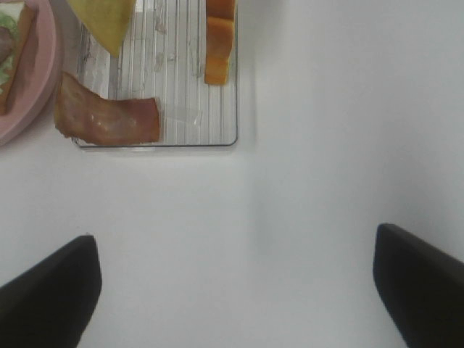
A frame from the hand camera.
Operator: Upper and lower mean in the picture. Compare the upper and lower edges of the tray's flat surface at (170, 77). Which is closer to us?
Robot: lower
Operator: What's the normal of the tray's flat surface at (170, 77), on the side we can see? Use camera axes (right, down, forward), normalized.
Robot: x=-0.01, y=-0.17, z=-0.99
